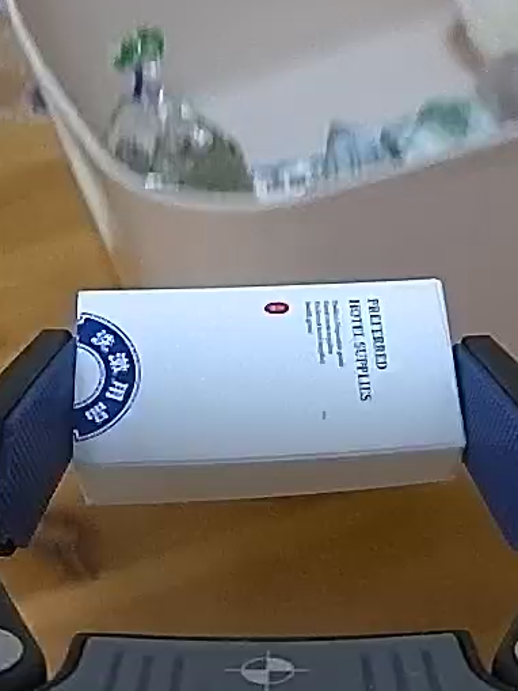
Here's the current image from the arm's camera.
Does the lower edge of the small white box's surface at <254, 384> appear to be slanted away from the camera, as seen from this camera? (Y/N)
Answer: N
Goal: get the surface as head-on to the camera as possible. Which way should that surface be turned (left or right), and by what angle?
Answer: 0°
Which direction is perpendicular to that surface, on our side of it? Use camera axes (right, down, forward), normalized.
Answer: (0.01, -0.44, -0.90)
